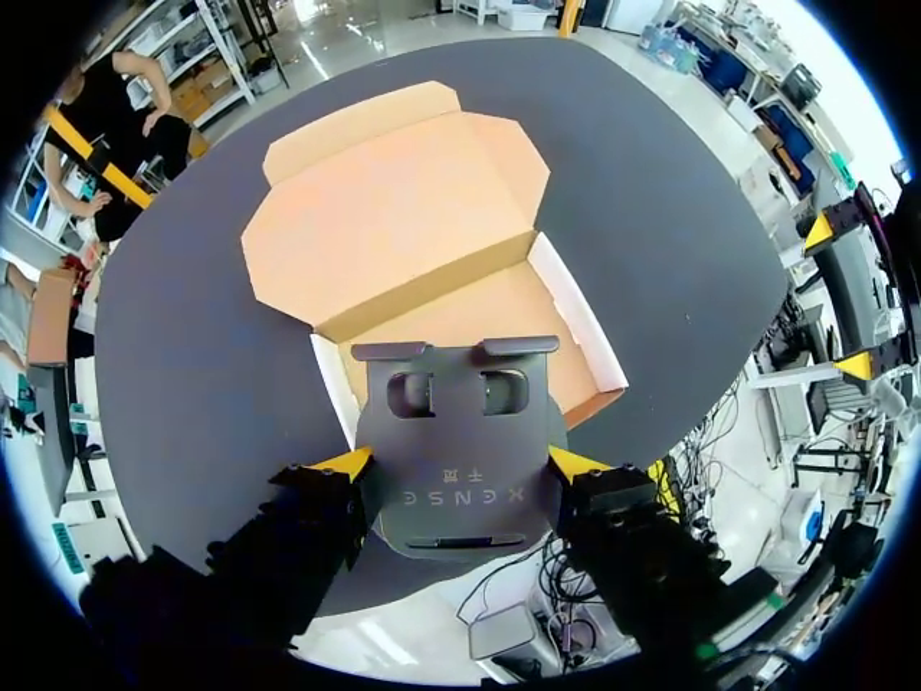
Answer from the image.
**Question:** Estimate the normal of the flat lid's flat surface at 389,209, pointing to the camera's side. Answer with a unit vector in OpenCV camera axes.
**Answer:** x=0.11, y=0.01, z=-0.99

